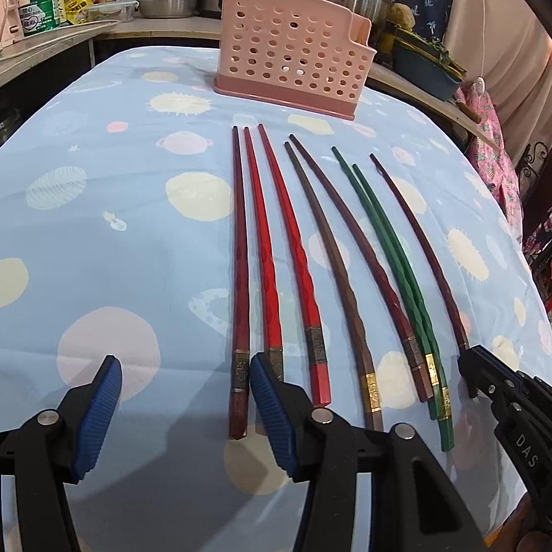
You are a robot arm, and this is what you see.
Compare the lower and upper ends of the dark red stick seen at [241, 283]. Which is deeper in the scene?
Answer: the upper end
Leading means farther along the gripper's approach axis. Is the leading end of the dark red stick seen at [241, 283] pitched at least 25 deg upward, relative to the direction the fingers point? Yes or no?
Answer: yes
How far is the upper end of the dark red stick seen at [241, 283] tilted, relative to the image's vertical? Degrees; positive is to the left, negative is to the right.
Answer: 0
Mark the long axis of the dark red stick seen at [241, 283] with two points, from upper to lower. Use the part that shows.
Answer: [234, 127] and [236, 439]
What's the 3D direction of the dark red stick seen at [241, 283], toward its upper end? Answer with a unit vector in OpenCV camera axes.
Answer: x=-0.07, y=-0.84, z=0.54
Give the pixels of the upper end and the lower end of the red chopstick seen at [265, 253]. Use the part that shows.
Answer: [245, 128] and [274, 380]
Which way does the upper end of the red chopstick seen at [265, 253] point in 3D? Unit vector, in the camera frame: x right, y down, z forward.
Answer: x=-0.10, y=-0.84, z=0.53
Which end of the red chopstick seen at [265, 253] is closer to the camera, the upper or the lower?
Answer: the lower end
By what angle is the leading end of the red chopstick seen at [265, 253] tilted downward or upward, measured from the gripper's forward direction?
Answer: 43 deg upward
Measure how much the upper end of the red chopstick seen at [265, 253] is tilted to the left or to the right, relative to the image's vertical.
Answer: 6 deg to the left
